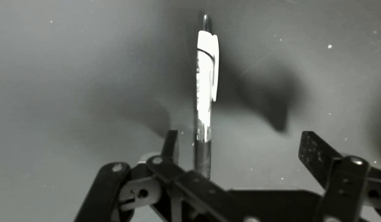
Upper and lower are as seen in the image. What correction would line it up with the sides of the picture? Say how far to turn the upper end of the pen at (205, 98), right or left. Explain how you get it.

Ends: upper (209, 15); lower (202, 178)
Result: Turn it 2° left

